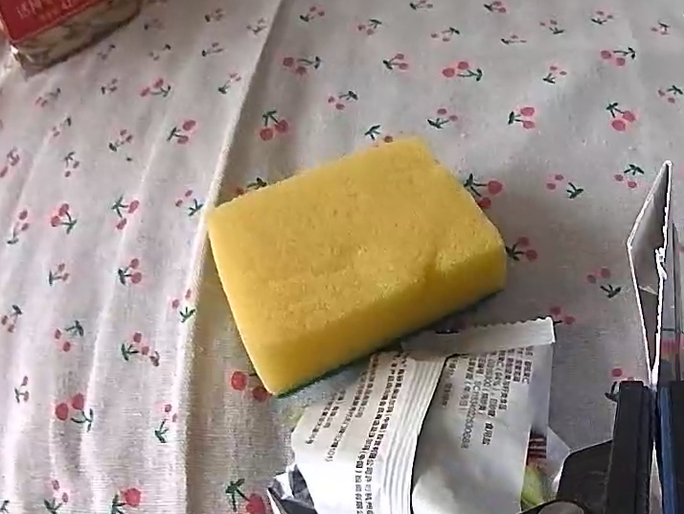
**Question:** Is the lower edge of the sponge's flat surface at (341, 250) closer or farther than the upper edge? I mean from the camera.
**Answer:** Closer.

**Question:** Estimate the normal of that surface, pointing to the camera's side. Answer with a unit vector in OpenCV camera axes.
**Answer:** (-0.10, -0.59, -0.80)

